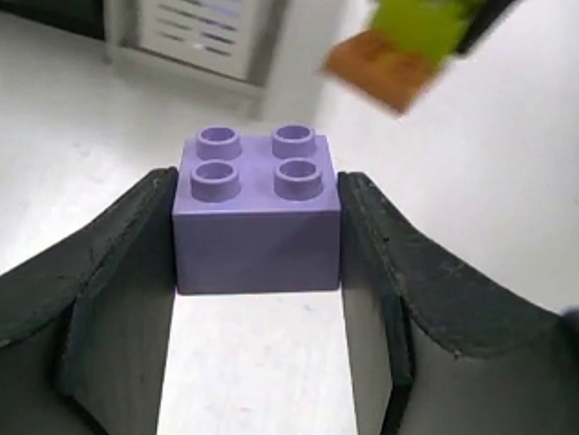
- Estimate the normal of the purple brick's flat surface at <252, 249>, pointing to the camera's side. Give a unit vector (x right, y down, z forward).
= [0.07, 0.63, -0.77]
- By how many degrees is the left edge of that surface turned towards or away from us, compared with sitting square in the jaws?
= 3° towards us.
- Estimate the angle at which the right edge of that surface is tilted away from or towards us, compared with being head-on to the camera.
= 2° away from us.
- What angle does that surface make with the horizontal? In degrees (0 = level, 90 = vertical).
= 65°.
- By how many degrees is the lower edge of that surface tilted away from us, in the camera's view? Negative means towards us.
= 41
